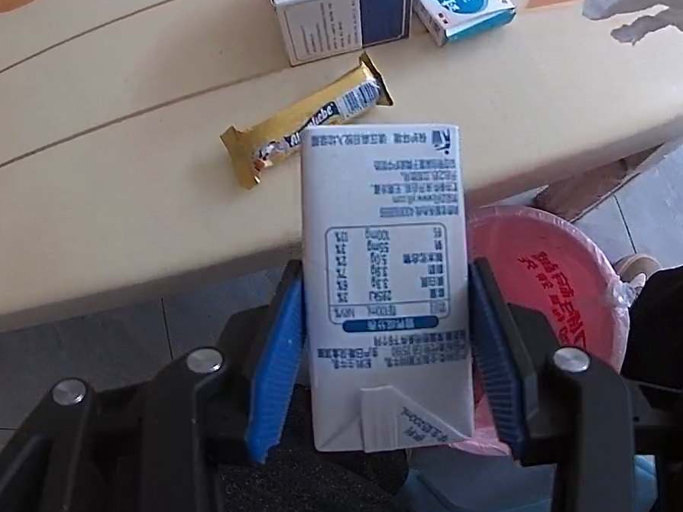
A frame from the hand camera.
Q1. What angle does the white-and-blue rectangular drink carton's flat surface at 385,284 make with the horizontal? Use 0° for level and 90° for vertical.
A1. 10 degrees

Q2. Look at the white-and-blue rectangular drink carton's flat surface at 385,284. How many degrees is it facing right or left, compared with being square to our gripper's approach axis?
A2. right by 4 degrees

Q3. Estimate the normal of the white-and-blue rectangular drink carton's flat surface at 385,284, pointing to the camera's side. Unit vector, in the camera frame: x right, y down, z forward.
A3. [-0.03, -0.02, -1.00]

